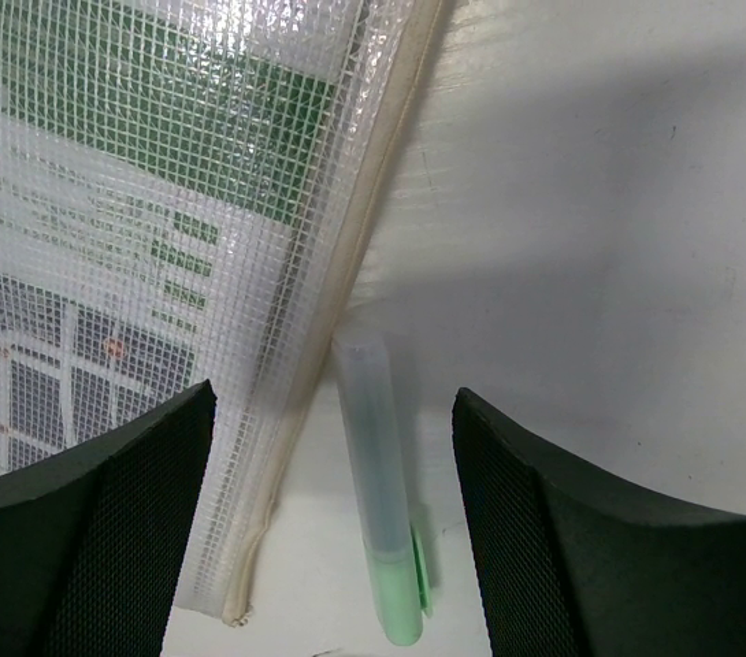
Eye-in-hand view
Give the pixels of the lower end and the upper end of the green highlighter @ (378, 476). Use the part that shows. (405, 646) and (355, 327)
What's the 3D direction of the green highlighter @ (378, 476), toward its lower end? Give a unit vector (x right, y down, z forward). x=0.13, y=0.93, z=0.33
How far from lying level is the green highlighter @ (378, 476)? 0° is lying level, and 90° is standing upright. 2°
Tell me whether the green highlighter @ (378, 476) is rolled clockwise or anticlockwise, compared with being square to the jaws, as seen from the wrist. Anticlockwise
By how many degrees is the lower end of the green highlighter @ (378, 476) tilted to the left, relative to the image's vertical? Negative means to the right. -9
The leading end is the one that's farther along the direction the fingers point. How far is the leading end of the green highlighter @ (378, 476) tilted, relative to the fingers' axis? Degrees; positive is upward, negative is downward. 59
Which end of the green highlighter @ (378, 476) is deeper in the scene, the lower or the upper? The lower end
